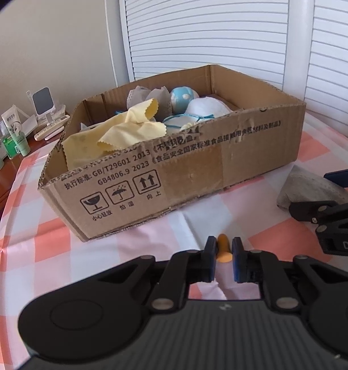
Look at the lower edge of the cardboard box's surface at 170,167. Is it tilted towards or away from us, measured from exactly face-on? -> away
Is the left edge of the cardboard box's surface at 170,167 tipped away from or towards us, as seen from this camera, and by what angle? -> 18° towards
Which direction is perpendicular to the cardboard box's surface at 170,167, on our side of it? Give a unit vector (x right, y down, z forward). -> x=0.28, y=0.61, z=-0.75
